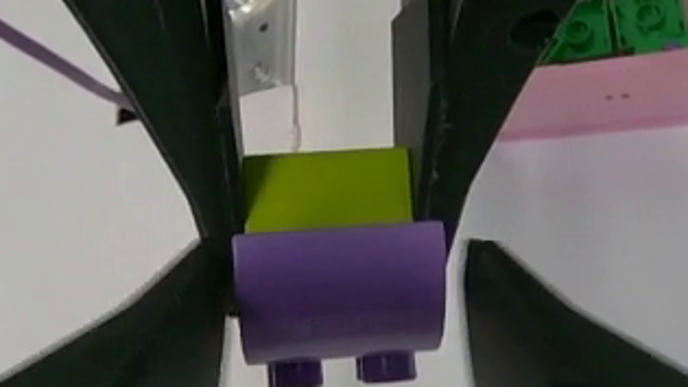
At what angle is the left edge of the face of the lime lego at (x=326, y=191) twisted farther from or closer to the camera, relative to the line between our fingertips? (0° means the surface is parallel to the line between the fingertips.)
1 deg closer to the camera

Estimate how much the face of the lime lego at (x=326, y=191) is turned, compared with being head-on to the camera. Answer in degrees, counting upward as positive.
18

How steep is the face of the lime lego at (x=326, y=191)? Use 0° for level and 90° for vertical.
27 deg

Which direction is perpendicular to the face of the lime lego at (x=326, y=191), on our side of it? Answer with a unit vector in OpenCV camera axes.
x=0.01, y=-0.31, z=-0.95

